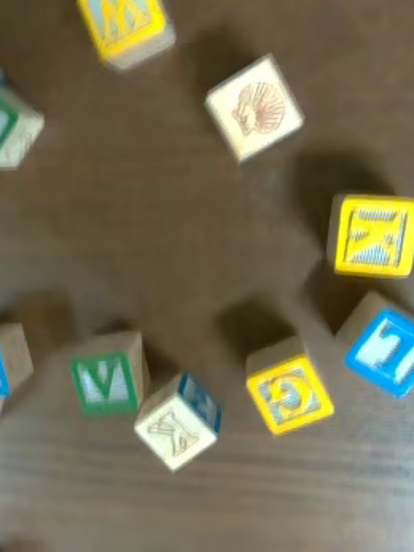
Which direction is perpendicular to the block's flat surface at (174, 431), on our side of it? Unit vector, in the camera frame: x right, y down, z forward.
(-0.06, 0.24, -0.97)

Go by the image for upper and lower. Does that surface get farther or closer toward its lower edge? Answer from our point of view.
farther

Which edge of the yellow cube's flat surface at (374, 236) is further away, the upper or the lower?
the lower edge

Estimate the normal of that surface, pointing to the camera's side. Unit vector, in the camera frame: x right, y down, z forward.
(-0.11, 0.27, -0.96)

